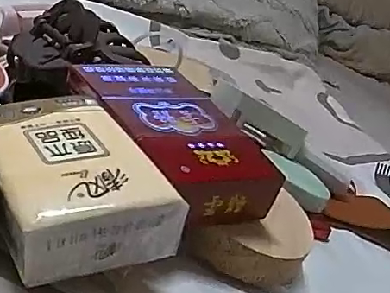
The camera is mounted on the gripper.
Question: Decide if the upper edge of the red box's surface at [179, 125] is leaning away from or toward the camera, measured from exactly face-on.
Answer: away

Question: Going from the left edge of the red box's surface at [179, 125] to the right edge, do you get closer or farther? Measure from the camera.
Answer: farther

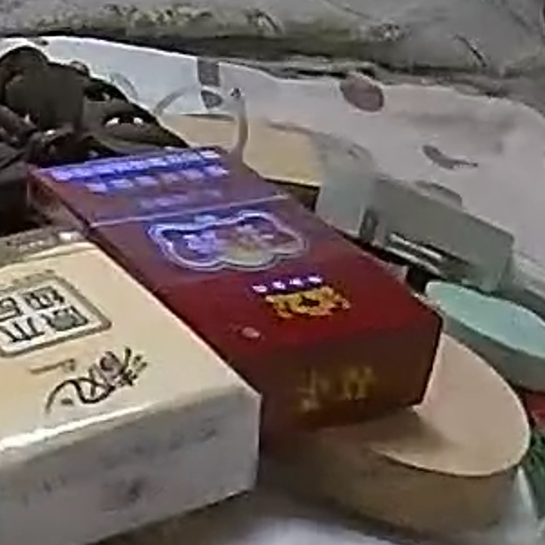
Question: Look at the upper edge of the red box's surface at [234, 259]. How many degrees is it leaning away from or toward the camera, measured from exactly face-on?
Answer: 61 degrees away

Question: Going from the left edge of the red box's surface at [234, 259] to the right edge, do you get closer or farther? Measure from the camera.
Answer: farther

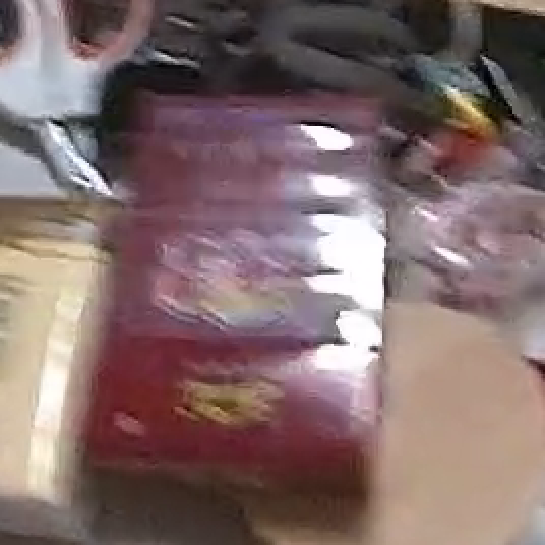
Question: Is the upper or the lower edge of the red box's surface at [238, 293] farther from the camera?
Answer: upper

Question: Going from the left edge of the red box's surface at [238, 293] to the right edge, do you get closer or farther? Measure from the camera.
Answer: closer

